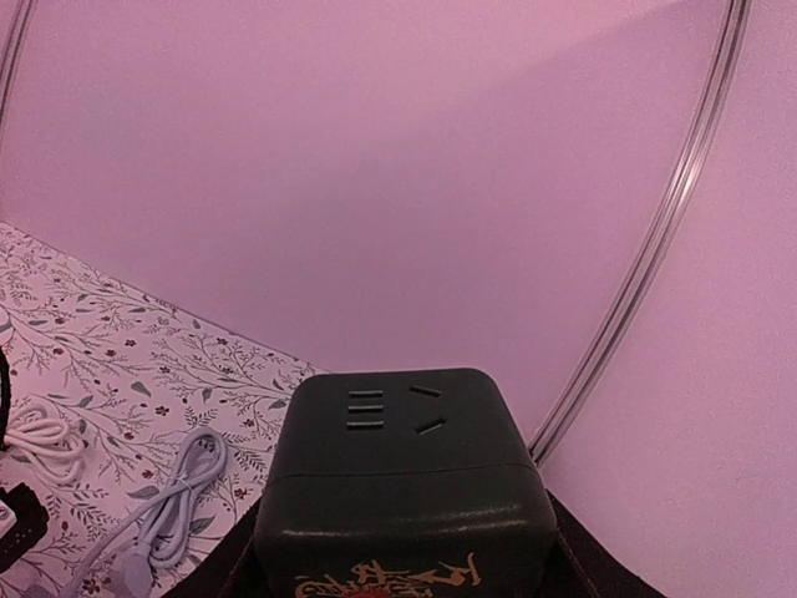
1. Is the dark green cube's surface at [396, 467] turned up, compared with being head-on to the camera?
Yes
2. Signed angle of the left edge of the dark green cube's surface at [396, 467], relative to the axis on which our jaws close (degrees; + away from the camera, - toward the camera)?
0
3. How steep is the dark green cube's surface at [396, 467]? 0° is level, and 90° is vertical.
23 deg
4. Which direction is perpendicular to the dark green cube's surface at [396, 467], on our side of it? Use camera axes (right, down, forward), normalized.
x=-0.03, y=-0.93, z=-0.36
